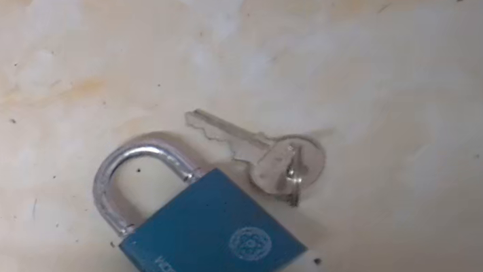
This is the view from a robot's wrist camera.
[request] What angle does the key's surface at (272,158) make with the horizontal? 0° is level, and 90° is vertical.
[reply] 4 deg.
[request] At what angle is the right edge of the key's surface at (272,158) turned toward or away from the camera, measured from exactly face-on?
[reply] Away by 5 deg.
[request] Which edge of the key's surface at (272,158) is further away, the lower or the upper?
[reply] Upper.
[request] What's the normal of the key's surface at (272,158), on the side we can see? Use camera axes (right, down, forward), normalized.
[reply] (0.04, -0.45, -0.89)
